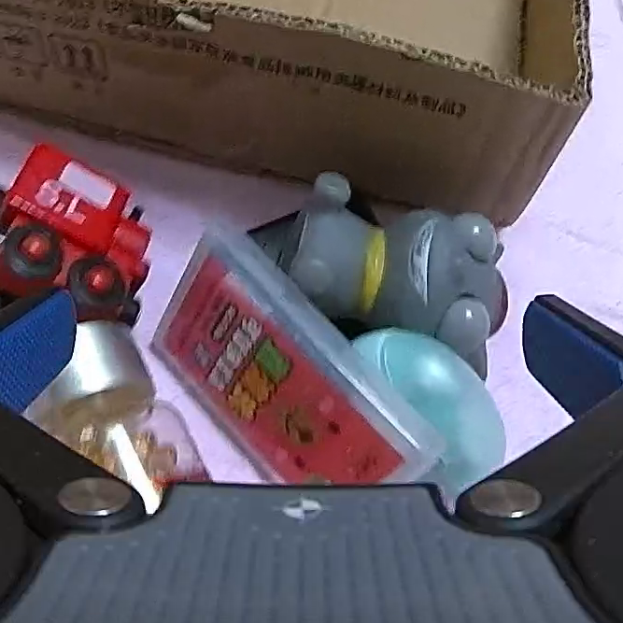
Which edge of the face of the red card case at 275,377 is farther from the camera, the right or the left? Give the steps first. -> Normal (right, down, forward): [-0.60, 0.35, -0.72]
Result: left
